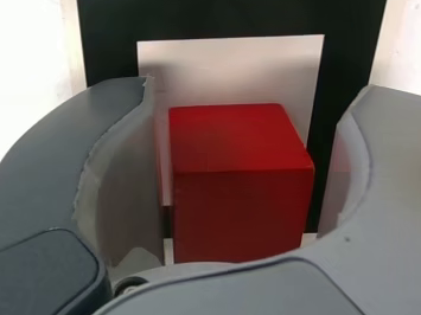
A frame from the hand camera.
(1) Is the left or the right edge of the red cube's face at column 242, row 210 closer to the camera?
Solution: The left edge
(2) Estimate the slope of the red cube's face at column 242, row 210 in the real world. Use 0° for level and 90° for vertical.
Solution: 5 degrees
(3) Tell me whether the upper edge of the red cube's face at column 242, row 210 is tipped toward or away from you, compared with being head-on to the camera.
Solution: Toward me
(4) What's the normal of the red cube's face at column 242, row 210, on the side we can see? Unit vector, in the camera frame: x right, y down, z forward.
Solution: [0.10, 0.49, -0.86]
